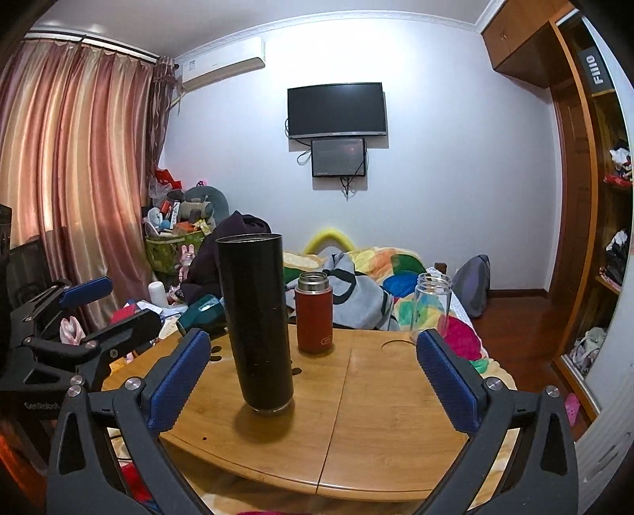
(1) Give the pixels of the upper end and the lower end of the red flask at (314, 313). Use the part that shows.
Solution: (312, 271) and (316, 355)
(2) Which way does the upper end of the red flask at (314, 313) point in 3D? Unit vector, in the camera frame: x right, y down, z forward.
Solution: x=-0.05, y=-0.99, z=-0.15
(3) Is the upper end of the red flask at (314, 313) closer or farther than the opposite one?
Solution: closer
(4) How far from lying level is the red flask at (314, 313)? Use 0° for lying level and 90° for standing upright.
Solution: 87°
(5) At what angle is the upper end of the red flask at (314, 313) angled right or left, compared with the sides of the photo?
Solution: left by 3°
